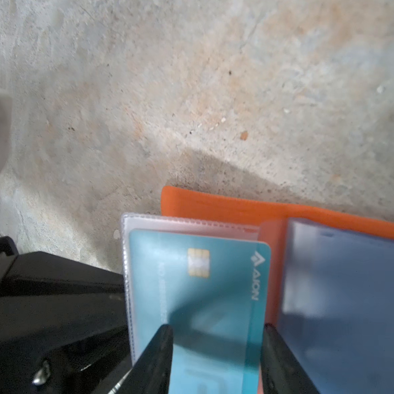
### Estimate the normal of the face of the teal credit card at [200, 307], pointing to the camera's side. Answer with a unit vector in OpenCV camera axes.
x=-0.25, y=0.23, z=-0.94

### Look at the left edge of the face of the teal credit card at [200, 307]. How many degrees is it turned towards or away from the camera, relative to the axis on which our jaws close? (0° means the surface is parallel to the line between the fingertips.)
Away from the camera by 11°.

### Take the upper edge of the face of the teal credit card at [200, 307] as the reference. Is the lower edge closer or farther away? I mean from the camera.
Farther away.

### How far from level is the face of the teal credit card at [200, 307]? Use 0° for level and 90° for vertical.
23°.

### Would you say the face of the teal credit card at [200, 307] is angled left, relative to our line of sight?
Yes.

